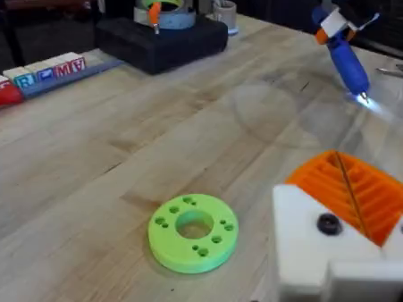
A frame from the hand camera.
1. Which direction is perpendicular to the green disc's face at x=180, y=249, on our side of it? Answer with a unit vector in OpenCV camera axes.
x=0.01, y=-0.79, z=-0.62
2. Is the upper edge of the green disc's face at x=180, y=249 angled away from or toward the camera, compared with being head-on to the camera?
Away from the camera
